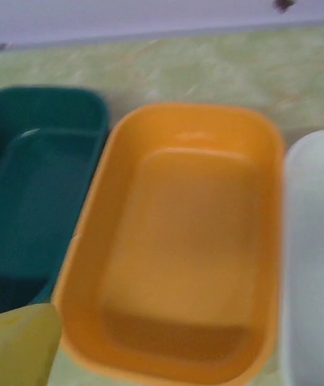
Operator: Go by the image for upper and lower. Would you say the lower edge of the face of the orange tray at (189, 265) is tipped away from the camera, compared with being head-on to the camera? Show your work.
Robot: Normal (right, down, forward): (-0.17, -0.48, -0.86)
Result: no
